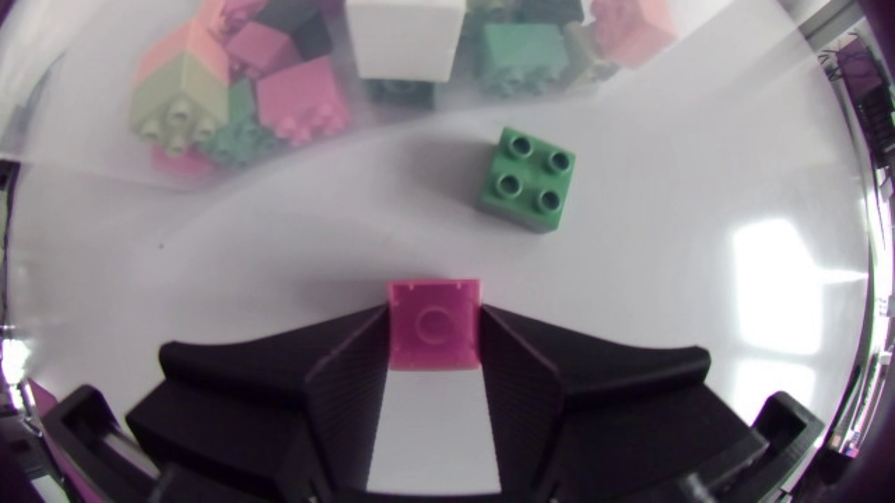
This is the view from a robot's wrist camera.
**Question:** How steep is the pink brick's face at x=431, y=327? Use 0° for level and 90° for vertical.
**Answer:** 1°

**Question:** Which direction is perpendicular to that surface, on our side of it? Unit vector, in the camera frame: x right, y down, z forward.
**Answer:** x=0.02, y=-0.06, z=-1.00

